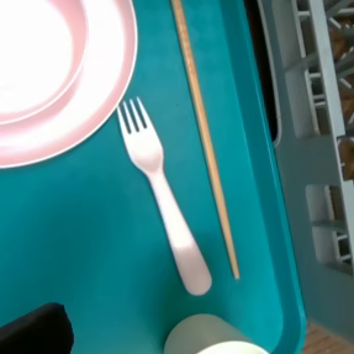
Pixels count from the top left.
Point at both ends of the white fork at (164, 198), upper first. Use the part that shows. (126, 100) and (202, 294)
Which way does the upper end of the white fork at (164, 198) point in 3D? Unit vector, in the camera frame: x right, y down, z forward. x=-0.35, y=-0.93, z=-0.05
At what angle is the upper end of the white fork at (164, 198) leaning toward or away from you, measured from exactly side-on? toward me by 5°
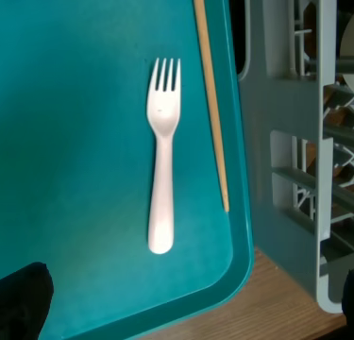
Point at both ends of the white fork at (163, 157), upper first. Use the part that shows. (165, 59) and (162, 253)
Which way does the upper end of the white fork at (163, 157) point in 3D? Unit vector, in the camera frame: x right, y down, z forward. x=0.03, y=-0.96, z=-0.28
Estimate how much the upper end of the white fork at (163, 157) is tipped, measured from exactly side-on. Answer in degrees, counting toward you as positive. 15
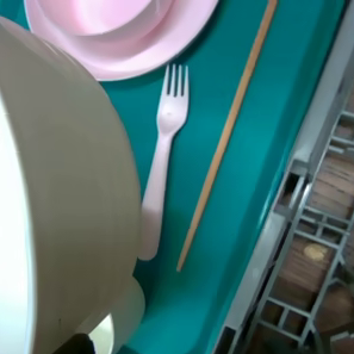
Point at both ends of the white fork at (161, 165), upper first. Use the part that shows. (180, 66) and (143, 260)
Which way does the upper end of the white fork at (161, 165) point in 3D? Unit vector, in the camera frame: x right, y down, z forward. x=0.19, y=-0.98, z=0.07
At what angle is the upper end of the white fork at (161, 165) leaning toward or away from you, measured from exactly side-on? away from me by 6°
